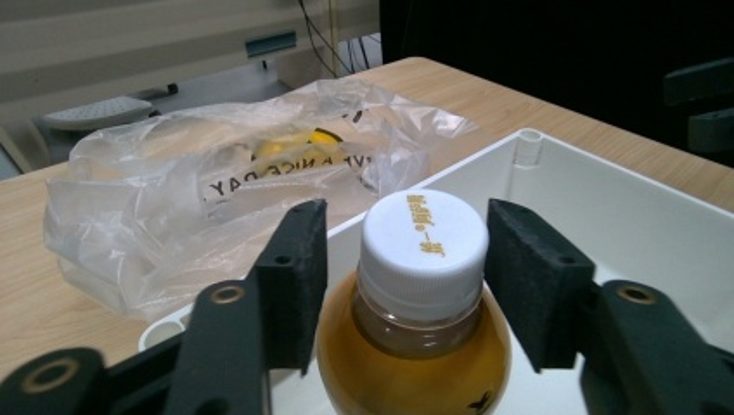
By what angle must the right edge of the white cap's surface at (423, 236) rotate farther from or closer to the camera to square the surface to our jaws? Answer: turn it closer to the camera by 1 degree
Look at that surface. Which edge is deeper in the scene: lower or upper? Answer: the upper edge
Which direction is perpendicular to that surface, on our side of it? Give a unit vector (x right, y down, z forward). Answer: (0.02, -0.76, -0.65)
